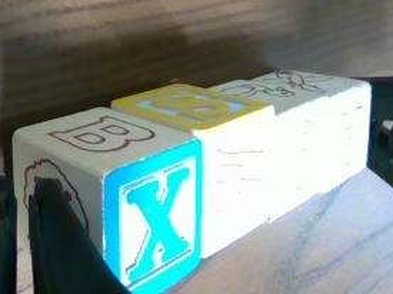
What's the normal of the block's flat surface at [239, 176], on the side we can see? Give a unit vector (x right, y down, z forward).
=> x=0.80, y=0.25, z=-0.54
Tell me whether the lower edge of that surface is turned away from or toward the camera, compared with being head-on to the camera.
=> Away
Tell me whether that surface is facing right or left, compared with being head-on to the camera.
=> Right
